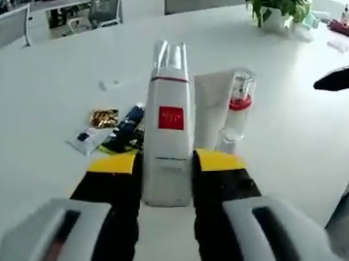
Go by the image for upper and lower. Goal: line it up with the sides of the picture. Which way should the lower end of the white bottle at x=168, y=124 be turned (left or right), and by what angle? turn it right by 3 degrees
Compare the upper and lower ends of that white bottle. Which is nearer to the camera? lower
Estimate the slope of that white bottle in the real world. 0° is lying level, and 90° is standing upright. 21 degrees
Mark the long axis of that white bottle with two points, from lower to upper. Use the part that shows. x=164, y=206 and x=172, y=41
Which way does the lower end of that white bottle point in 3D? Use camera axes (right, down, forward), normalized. (-0.03, 0.92, -0.40)
